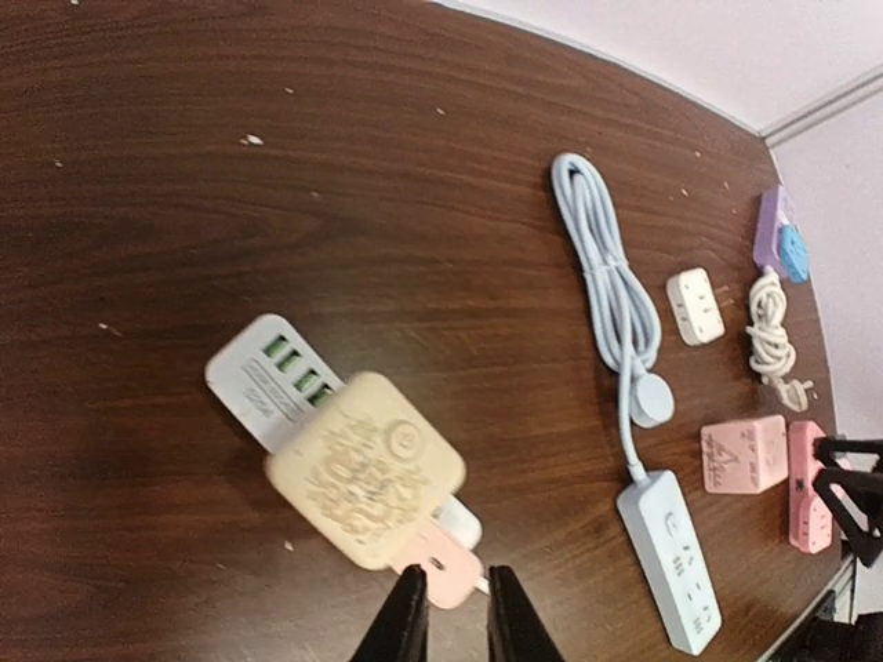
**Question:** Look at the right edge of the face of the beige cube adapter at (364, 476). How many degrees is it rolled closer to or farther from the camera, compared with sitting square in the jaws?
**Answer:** 26° farther from the camera

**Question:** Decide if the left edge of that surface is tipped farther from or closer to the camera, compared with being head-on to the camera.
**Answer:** Closer to the camera

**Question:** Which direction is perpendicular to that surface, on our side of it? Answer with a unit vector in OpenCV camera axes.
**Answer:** [0.40, -0.24, -0.88]

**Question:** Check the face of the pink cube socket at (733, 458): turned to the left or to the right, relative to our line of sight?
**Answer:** To the left

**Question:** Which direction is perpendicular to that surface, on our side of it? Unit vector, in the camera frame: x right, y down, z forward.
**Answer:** [-0.92, -0.01, -0.39]

